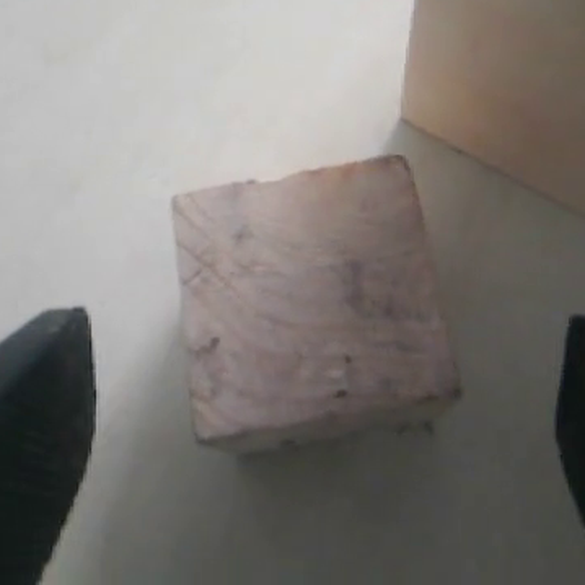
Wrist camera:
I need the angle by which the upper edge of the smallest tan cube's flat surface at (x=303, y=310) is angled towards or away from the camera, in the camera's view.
Away by 13°
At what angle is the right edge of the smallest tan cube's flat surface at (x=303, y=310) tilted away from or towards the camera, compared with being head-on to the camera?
Towards by 3°
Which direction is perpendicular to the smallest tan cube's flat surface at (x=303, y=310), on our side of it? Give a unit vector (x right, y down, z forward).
[-0.06, -0.24, -0.97]
